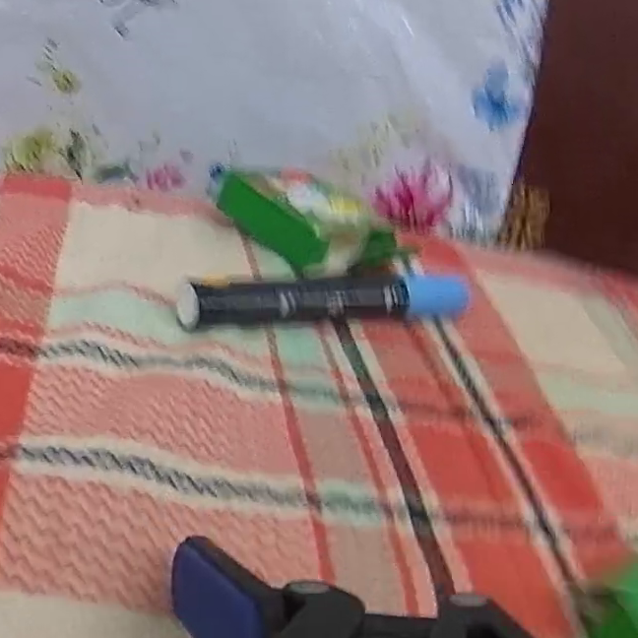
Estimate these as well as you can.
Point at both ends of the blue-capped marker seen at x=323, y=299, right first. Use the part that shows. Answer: x=469, y=293 and x=176, y=308
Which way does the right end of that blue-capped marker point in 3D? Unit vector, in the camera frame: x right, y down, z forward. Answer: x=0.79, y=-0.06, z=0.61
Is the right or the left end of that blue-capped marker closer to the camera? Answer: left
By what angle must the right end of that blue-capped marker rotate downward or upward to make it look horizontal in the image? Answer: turn it 3° down
